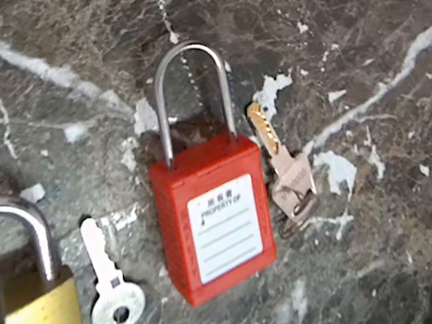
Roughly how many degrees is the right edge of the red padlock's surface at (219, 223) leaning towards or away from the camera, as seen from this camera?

Away from the camera by 31°

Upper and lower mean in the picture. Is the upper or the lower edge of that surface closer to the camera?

The upper edge

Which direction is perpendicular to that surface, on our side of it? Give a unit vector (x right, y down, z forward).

x=0.48, y=0.28, z=-0.83

